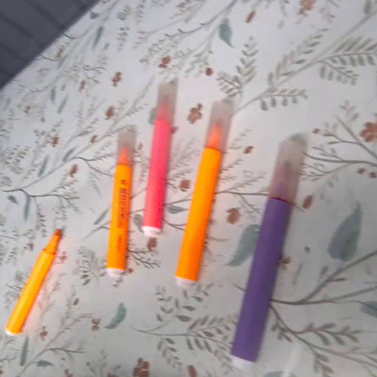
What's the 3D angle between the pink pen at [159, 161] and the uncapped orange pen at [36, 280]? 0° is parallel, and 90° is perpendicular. 27 degrees
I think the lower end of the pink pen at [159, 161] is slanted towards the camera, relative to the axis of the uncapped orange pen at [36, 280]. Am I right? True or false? true
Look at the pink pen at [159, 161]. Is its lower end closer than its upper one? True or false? true
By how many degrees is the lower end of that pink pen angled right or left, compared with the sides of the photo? 6 degrees left
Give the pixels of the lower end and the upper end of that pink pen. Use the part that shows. [150, 236] and [168, 82]
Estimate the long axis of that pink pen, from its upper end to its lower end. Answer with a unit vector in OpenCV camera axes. [-0.08, 0.92, -0.38]
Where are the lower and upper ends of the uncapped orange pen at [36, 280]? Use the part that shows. [11, 334] and [60, 230]
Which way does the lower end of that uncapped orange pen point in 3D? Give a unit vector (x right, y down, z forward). [-0.45, 0.89, -0.09]
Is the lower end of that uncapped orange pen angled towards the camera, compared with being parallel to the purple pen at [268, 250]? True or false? false
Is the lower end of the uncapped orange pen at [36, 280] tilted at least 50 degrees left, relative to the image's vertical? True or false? false
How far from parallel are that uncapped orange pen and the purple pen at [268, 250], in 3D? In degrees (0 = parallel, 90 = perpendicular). 15 degrees
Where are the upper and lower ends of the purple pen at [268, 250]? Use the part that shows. [295, 135] and [241, 366]
